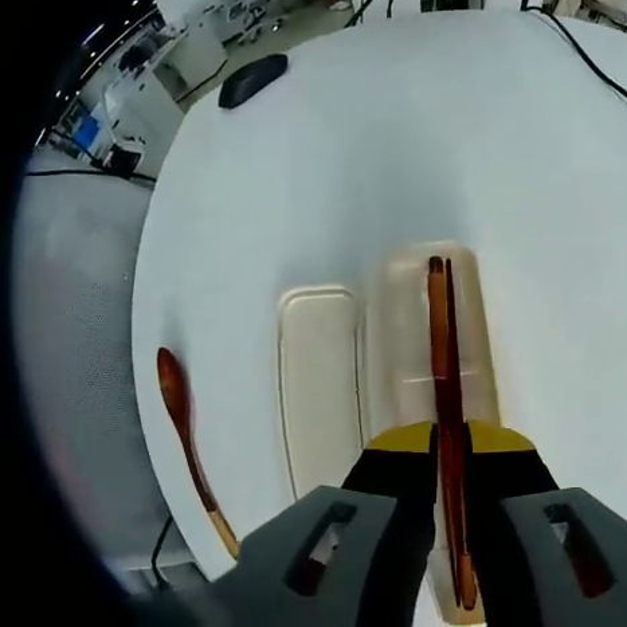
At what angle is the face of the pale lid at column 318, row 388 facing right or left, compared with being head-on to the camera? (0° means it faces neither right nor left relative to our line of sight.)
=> 26° left
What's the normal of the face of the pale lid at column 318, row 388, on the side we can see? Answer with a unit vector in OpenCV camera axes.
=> x=-0.45, y=-0.17, z=-0.88
